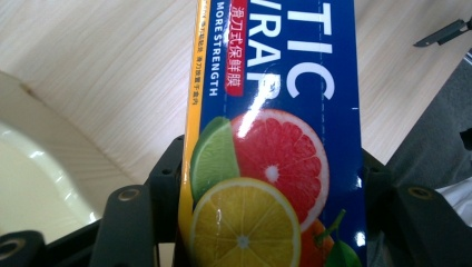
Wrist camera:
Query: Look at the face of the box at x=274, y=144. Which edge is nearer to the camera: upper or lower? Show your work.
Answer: Normal (right, down, forward): (0.05, -0.20, -0.98)
Result: the lower edge
